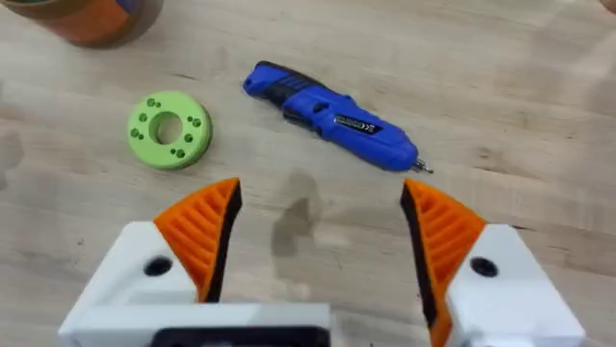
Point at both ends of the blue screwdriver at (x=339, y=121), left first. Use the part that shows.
(x=250, y=69) and (x=427, y=172)
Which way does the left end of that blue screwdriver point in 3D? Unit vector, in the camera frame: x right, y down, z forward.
[-0.87, -0.50, 0.00]
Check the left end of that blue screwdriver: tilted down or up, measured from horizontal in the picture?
up
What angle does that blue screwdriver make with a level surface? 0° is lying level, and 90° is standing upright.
2 degrees
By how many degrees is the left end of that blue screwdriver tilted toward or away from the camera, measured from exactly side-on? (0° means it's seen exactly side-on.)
0 degrees
